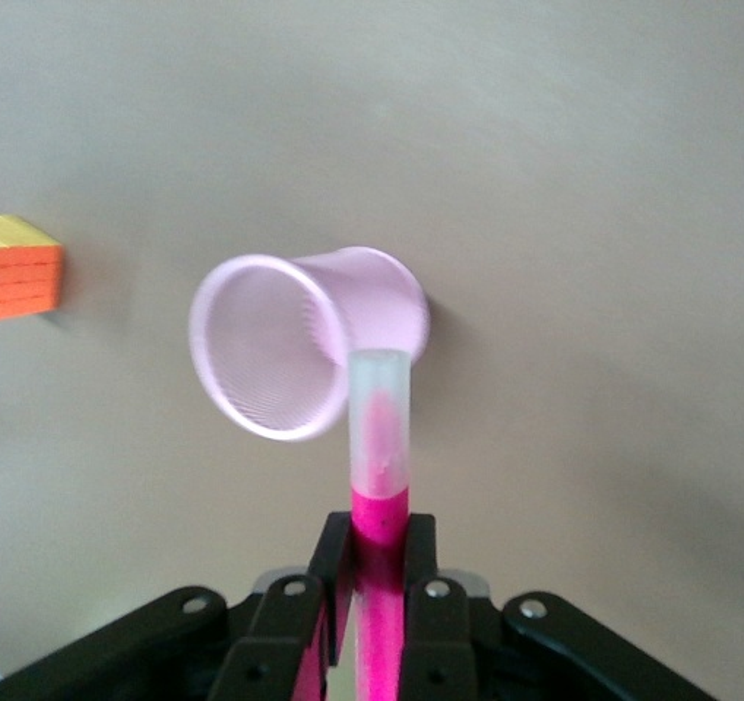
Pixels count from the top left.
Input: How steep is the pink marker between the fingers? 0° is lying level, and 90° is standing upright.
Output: 2°
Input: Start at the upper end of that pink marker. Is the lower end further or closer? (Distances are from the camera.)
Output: Further
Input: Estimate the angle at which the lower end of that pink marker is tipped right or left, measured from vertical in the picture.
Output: 0°
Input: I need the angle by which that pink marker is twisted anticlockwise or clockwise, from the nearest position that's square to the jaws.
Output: Clockwise by 2°
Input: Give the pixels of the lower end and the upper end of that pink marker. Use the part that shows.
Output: (381, 700) and (378, 351)
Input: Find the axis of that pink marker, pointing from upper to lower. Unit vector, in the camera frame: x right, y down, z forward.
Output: x=0.01, y=0.97, z=0.23
